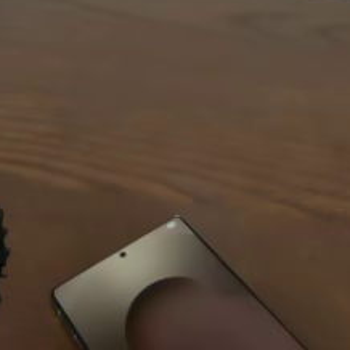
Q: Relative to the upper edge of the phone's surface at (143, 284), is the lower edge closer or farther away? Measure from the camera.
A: Closer
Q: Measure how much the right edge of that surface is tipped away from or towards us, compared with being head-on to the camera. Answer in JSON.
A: {"direction": "none", "degrees": 0}
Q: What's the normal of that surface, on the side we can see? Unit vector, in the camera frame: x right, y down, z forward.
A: (0.05, -0.67, -0.74)
